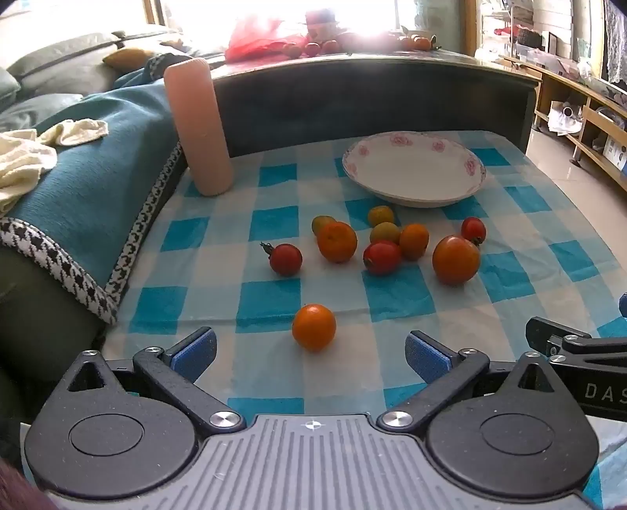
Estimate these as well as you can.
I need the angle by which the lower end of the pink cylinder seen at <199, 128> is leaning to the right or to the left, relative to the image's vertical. To the right by 13 degrees
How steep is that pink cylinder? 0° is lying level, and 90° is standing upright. 85 degrees
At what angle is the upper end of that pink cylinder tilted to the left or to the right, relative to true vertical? To the right by 5 degrees
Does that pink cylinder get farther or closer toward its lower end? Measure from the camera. Farther
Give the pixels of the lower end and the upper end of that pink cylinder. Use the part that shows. <216, 195> and <186, 60>
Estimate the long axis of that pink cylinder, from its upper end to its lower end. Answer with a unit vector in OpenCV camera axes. [0.04, 0.72, 0.69]
